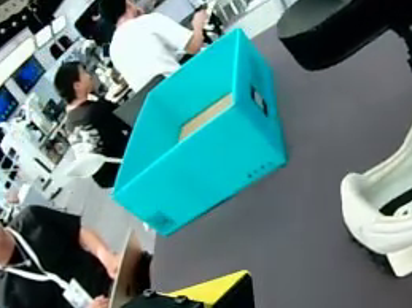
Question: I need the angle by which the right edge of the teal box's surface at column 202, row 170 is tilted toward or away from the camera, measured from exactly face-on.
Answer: 3° toward the camera.

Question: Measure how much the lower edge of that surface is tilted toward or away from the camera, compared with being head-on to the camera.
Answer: 42° away from the camera.

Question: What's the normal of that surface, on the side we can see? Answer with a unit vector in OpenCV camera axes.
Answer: (-0.04, 0.64, -0.77)

